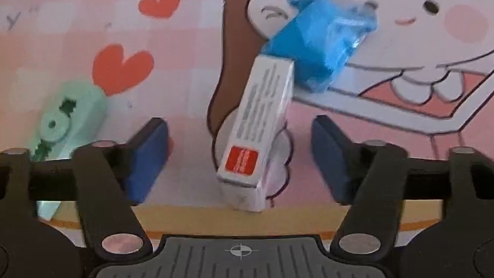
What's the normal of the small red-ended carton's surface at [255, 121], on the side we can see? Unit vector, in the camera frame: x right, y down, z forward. (-0.12, -0.46, -0.88)
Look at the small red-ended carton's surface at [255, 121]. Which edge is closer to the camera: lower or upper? the lower edge
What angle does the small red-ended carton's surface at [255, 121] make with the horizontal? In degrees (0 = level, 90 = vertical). 4°
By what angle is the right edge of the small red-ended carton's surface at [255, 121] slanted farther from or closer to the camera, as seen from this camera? 7° closer to the camera
